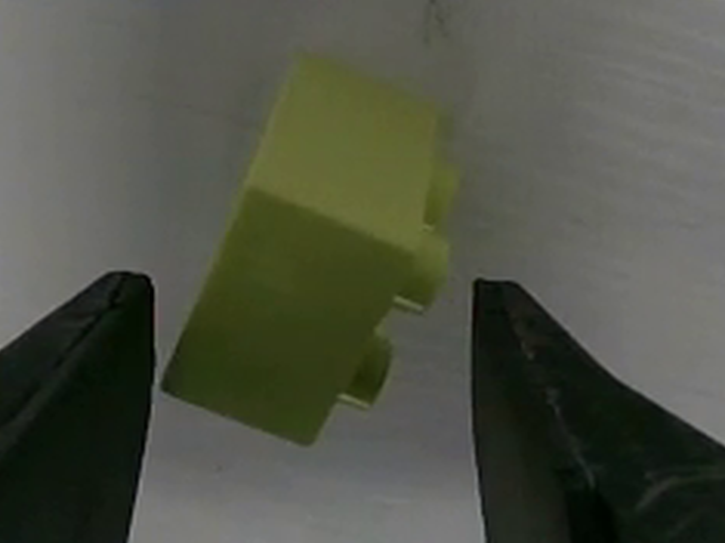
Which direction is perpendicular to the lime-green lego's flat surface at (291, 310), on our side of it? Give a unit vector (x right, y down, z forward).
(-0.10, 0.54, -0.84)
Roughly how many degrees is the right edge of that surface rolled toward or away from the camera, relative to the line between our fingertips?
5 deg toward the camera.
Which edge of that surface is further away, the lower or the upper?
The lower edge.
